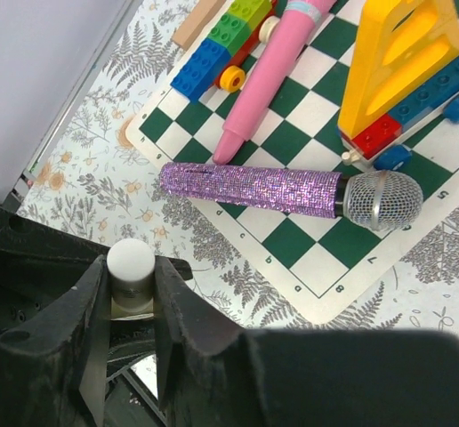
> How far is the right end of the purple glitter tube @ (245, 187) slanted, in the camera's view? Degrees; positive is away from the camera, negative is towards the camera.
-24
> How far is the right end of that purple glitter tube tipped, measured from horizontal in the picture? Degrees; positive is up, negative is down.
-7
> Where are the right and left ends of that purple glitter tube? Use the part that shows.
(339, 198) and (160, 176)
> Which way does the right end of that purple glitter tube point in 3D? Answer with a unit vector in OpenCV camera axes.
x=0.90, y=0.16, z=-0.41
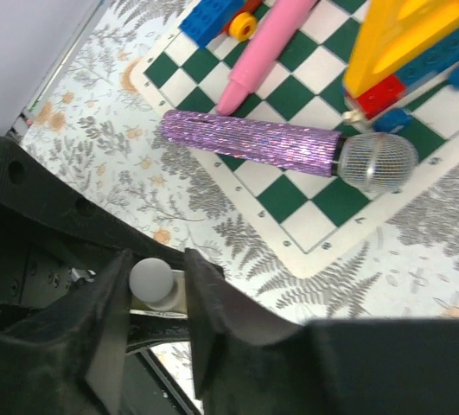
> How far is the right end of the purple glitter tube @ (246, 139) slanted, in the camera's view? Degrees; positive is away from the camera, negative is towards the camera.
-25
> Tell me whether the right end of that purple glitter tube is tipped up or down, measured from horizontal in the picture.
down
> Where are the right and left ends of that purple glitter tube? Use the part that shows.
(338, 158) and (160, 122)
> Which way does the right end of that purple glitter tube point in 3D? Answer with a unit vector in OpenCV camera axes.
x=0.88, y=0.28, z=-0.39
